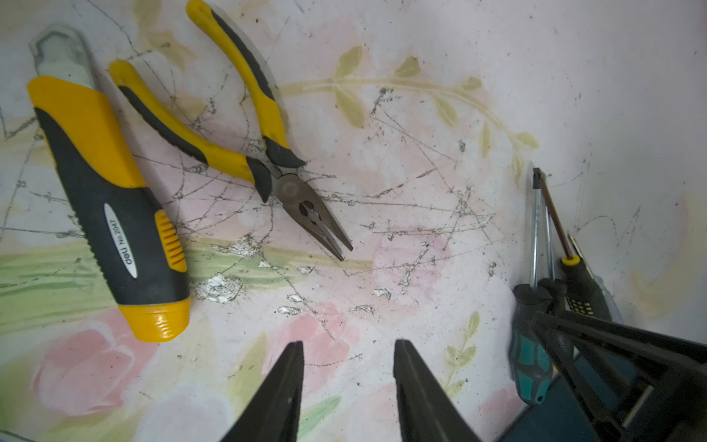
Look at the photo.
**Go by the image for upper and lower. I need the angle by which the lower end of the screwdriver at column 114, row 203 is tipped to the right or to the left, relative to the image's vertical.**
to the right by 22 degrees

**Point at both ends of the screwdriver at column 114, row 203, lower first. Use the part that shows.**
column 169, row 340 and column 42, row 22

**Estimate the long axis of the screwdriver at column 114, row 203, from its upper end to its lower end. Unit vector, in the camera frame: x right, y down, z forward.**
(0.29, 0.95, 0.14)

